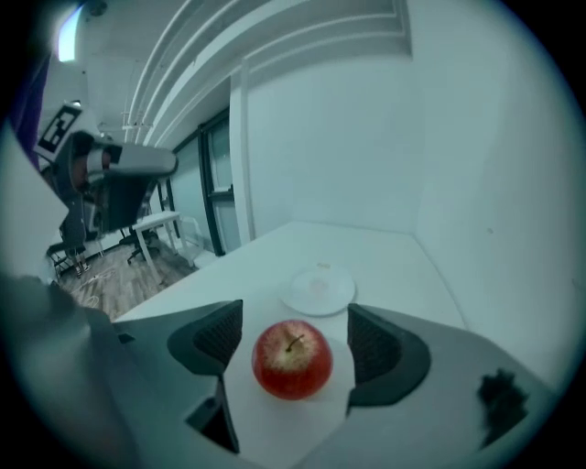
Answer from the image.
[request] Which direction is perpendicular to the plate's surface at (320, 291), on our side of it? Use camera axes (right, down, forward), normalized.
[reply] x=-0.06, y=-0.92, z=-0.39
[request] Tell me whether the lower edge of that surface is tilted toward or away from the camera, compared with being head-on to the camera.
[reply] toward
